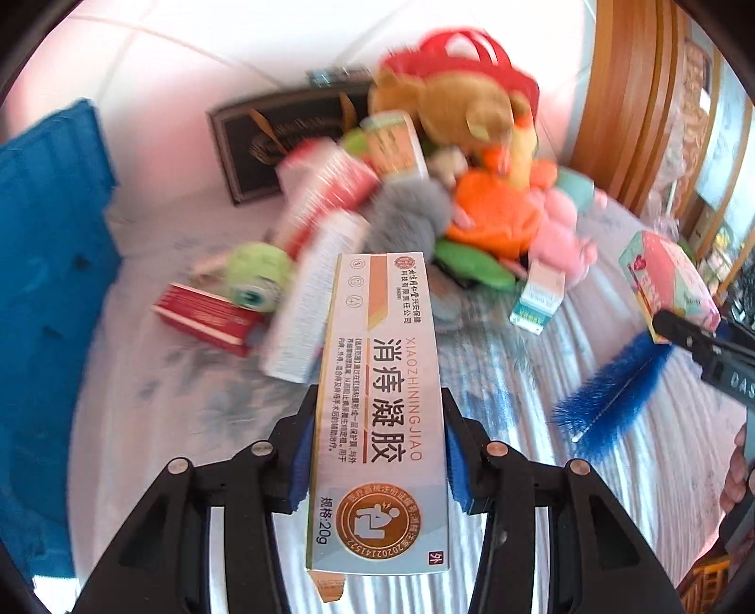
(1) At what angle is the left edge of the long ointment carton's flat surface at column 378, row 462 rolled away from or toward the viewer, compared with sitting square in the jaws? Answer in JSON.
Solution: {"direction": "away", "degrees": 5}
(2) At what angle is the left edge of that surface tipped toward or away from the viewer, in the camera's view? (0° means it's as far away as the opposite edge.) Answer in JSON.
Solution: {"direction": "away", "degrees": 3}
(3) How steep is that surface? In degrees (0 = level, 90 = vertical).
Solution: 3 degrees
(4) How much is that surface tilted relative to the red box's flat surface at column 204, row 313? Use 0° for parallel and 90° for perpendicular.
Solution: 5 degrees
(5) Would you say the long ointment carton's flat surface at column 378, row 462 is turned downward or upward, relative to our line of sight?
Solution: Up
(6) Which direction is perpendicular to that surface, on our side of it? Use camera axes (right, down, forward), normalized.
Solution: [-0.06, -0.65, -0.76]
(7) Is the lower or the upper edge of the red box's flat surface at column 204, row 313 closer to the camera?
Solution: Lower
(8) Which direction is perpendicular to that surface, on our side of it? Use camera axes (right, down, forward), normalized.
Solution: [0.01, -0.61, -0.80]
